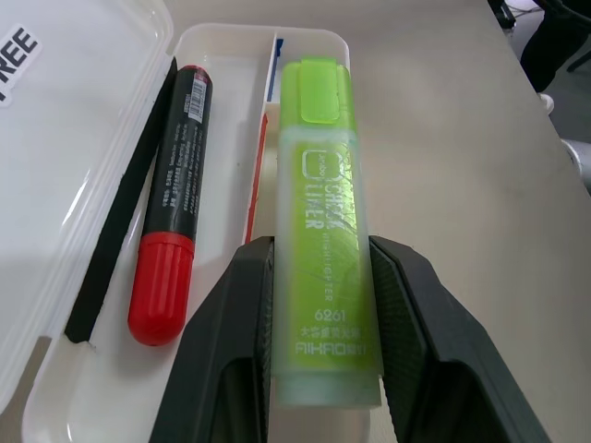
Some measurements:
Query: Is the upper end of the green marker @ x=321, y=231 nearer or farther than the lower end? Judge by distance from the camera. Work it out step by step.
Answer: Ends: upper x=317, y=56; lower x=324, y=408
Axis, lower to upper (right, down, forward): x=0.02, y=-0.88, z=0.47
Result: Farther.
